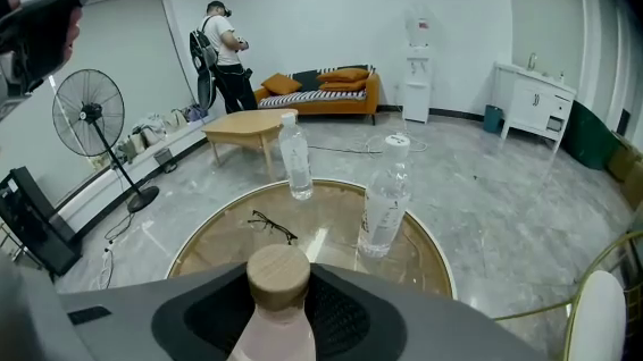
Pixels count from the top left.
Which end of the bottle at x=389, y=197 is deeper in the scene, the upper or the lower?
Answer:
lower
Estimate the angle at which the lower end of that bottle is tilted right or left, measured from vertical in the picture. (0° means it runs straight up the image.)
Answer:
left by 9 deg
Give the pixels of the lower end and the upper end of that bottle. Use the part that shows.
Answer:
x=376, y=258 and x=395, y=135
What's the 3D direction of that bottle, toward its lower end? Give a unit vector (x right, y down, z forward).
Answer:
x=0.10, y=0.84, z=0.54
